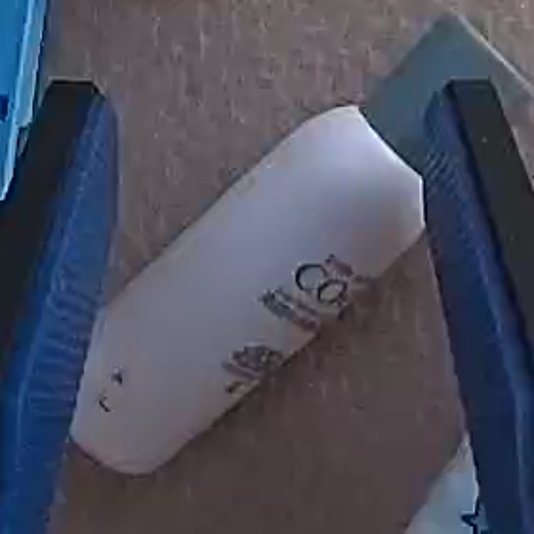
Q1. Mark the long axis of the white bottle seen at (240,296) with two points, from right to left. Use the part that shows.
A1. (395,139) and (80,446)

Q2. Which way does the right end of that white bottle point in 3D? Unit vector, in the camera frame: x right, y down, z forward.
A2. [0.66, -0.67, -0.34]

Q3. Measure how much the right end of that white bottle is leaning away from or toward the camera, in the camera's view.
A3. 23° toward

